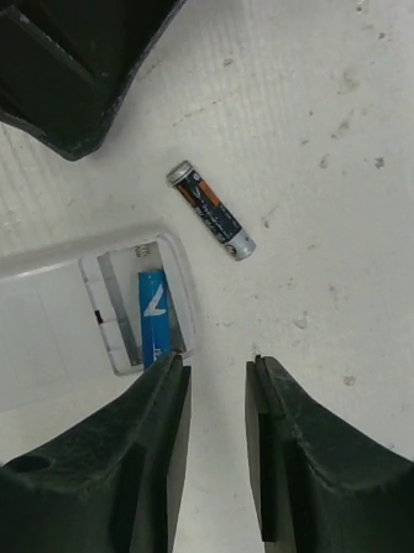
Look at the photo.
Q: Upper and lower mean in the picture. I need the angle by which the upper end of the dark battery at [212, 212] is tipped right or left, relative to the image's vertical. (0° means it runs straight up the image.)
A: 38 degrees left
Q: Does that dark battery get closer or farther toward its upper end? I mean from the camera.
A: closer
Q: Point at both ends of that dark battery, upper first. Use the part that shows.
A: [176, 166] and [247, 256]
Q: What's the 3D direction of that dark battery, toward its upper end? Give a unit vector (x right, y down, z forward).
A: x=-0.61, y=-0.73, z=-0.29
